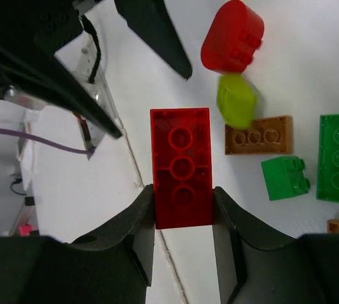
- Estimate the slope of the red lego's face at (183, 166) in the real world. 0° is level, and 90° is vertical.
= 49 deg
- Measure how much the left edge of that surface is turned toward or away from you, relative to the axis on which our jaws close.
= 5 deg toward
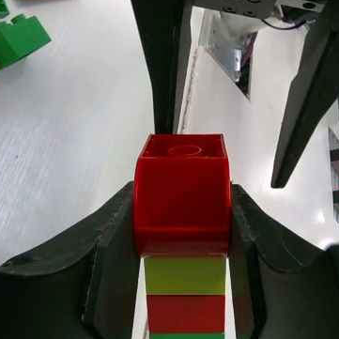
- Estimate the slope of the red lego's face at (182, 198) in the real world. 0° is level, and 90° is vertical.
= 54 deg
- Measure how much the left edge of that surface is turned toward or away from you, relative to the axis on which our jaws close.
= 1 deg away
